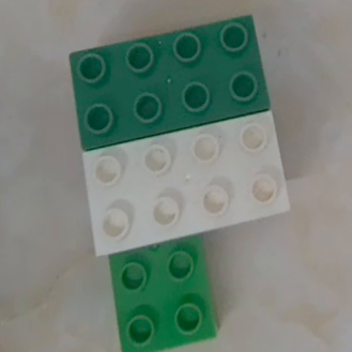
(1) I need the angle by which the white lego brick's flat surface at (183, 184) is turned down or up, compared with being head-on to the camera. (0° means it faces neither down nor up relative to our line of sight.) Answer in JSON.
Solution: {"direction": "up", "degrees": 5}
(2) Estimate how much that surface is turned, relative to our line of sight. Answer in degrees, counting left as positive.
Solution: 6
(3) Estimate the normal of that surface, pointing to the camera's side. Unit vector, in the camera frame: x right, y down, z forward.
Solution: x=-0.12, y=-0.09, z=-0.99
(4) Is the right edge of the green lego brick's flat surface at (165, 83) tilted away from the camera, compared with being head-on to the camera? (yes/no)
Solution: No.
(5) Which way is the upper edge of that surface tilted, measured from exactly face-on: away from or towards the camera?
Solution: Away.
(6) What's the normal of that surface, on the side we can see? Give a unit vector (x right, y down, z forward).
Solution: x=-0.13, y=-0.12, z=-0.98
